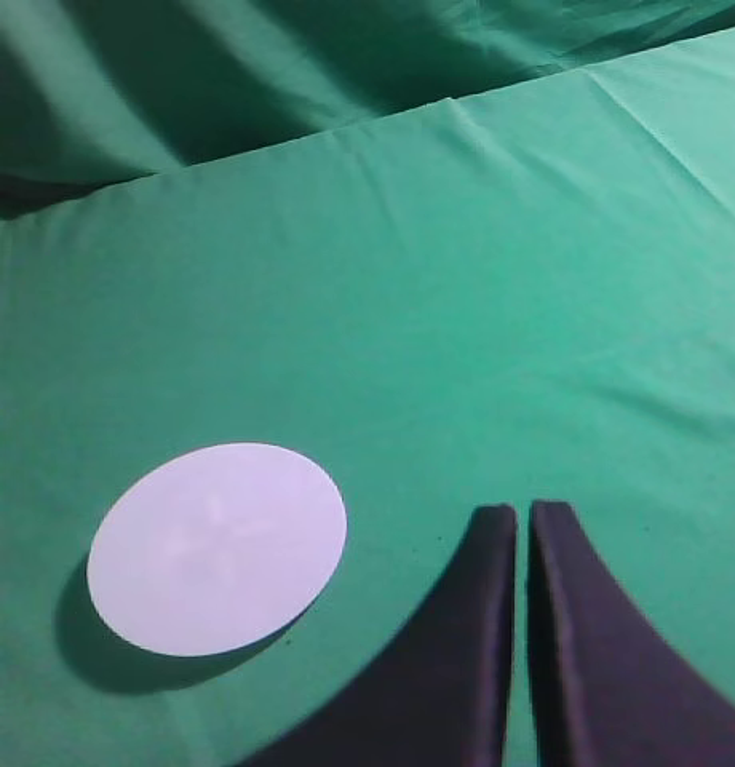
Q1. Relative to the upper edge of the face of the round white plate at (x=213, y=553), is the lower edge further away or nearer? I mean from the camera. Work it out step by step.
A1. Normal (right, down, forward): x=-0.12, y=-0.69, z=-0.72
Result: Nearer

